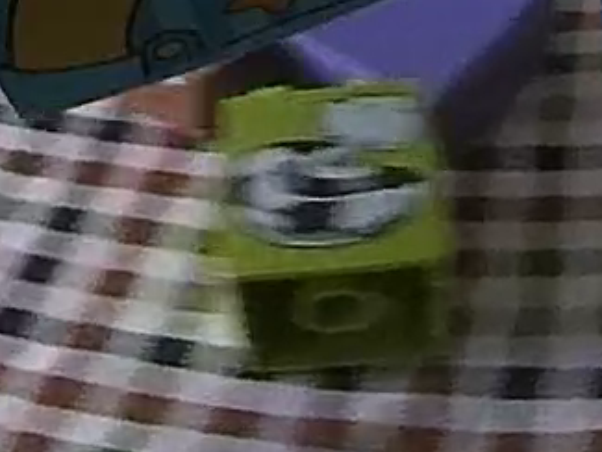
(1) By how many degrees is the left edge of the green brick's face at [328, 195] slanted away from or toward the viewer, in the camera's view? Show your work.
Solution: Normal (right, down, forward): [-0.09, -0.59, -0.81]
Result: away by 6 degrees
